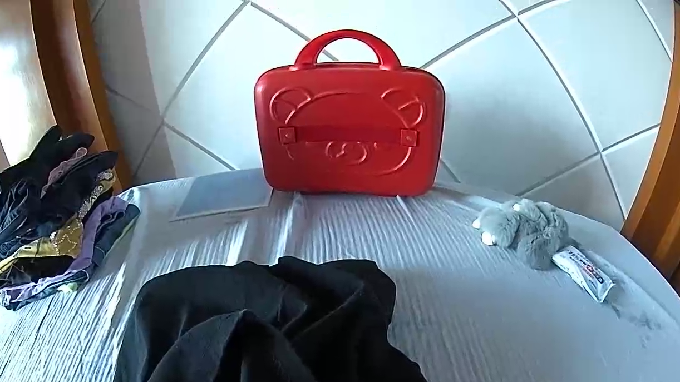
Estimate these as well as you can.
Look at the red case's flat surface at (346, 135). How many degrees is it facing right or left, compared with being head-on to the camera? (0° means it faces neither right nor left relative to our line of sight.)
4° left
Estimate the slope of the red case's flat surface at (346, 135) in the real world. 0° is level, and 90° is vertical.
86°
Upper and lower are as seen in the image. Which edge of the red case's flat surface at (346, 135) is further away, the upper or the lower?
Lower
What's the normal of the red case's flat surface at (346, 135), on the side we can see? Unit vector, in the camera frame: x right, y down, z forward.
(-0.08, 0.49, -0.87)
